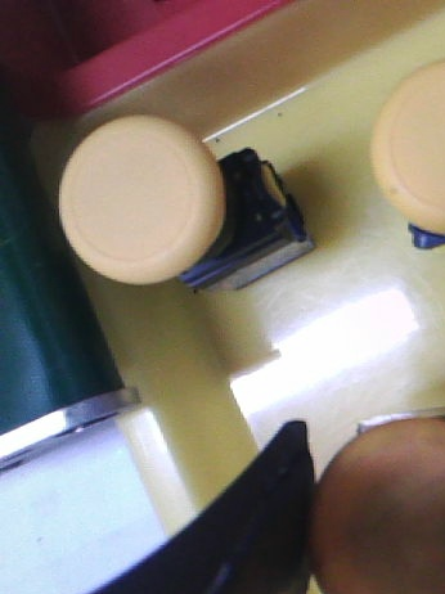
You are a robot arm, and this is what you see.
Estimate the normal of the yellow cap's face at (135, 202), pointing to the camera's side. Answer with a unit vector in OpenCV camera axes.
x=-0.38, y=-0.03, z=-0.92

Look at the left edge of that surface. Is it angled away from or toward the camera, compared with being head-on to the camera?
away

